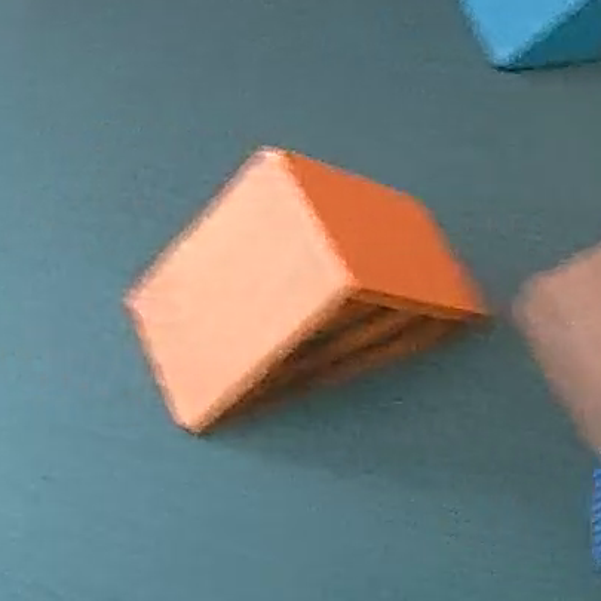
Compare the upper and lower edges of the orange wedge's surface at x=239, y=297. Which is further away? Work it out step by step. Normal (right, down, forward): [-0.65, -0.14, -0.75]
Result: The upper edge.
